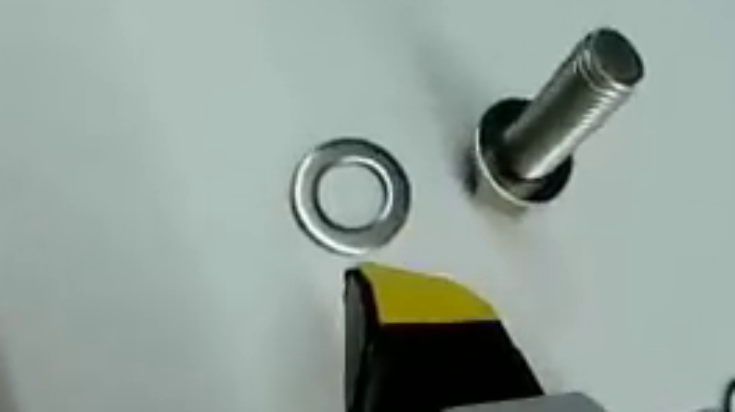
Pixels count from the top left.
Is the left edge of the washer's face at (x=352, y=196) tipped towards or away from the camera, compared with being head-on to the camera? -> towards the camera
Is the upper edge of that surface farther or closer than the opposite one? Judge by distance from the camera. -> farther
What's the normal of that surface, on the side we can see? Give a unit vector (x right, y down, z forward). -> [0.25, -0.32, -0.91]
